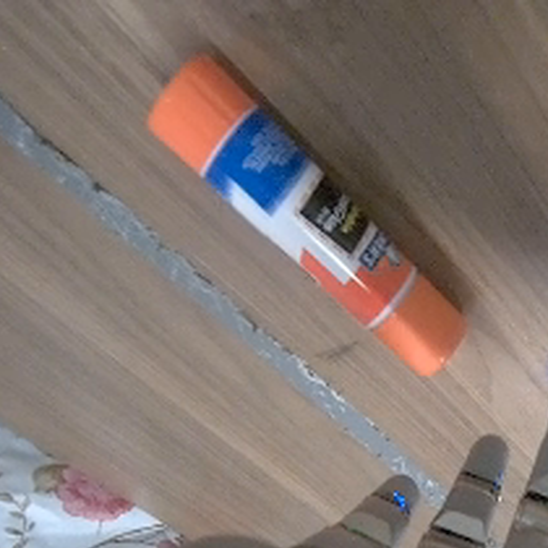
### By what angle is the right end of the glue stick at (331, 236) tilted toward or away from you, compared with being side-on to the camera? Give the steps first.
Ends: right (453, 352); left (170, 83)
Axis, left to right (right, down, forward): [0.77, 0.63, 0.00]
Result: 1 degree away

